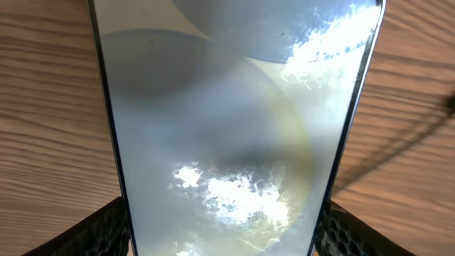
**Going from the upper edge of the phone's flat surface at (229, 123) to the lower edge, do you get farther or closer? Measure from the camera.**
Farther

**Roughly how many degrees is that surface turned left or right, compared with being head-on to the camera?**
0°

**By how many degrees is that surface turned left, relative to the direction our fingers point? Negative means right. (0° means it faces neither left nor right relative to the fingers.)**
0

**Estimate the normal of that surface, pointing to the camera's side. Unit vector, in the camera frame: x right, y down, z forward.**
x=0.00, y=0.35, z=-0.94

